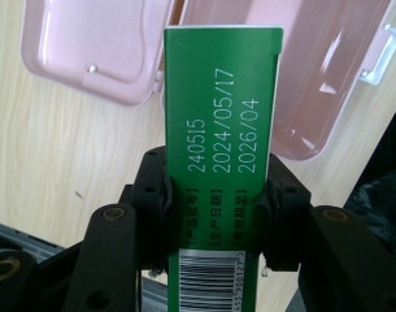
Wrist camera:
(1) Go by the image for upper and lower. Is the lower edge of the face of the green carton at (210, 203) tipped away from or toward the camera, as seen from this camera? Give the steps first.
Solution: Normal (right, down, forward): [0.02, 0.22, -0.98]
Result: away from the camera
